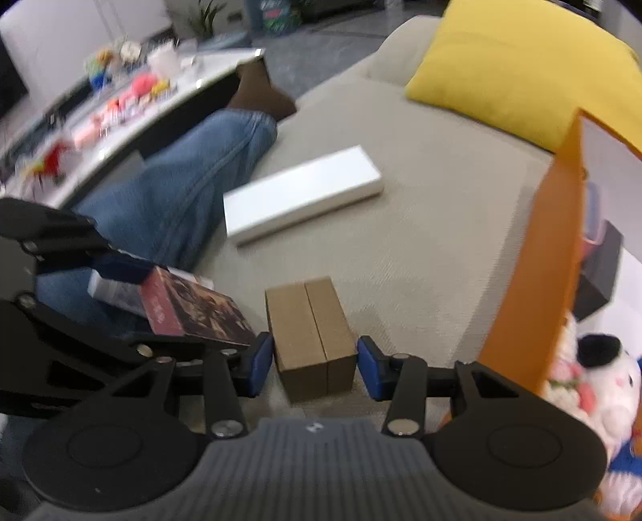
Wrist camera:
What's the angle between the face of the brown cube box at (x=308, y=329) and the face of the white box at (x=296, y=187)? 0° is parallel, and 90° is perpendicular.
14°
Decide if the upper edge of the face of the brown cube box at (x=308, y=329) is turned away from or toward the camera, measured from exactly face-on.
away
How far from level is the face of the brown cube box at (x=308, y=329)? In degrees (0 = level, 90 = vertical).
13°
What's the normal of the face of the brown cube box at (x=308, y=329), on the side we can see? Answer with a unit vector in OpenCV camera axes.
x=-0.04, y=-0.71, z=-0.71
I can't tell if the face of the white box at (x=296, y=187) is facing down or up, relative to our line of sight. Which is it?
up
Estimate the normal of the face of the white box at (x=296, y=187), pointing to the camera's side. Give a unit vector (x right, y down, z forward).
x=-0.16, y=-0.54, z=-0.82
